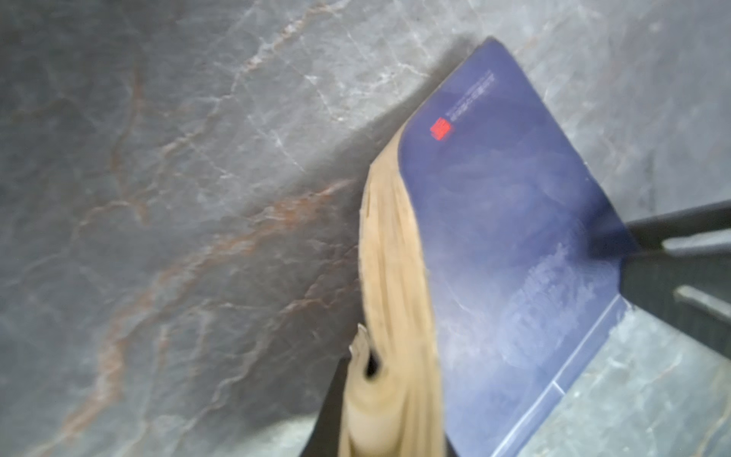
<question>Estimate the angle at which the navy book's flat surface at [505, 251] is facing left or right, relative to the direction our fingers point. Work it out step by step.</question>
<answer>Normal (right, down, forward): [0.16, 0.04, -0.99]
Fingers: [0.00, -0.46, 0.89]
Result: Right by 11 degrees</answer>
